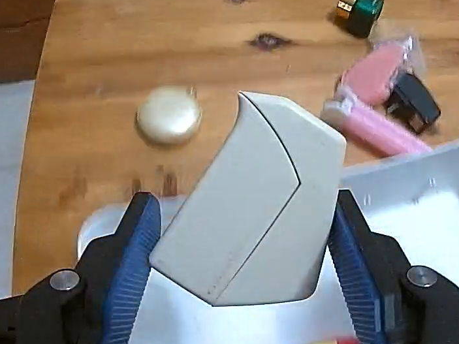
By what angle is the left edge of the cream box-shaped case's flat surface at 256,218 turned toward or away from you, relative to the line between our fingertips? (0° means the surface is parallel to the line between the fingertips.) 1 degree toward me
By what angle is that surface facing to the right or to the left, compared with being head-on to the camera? 4 degrees to the right
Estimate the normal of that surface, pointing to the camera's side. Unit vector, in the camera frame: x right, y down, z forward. x=0.00, y=0.03, z=-1.00
